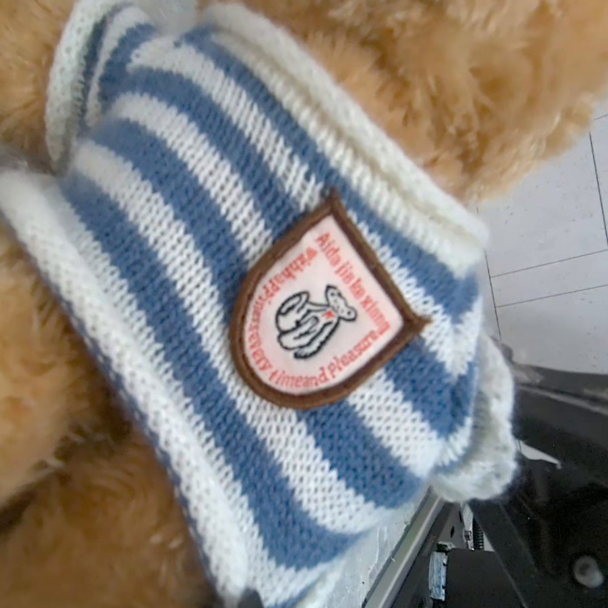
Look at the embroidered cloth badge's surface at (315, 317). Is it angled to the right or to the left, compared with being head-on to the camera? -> to the right
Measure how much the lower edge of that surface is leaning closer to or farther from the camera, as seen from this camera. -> 5° closer to the camera
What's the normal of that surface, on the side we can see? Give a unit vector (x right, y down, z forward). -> (0.27, -0.10, -0.96)
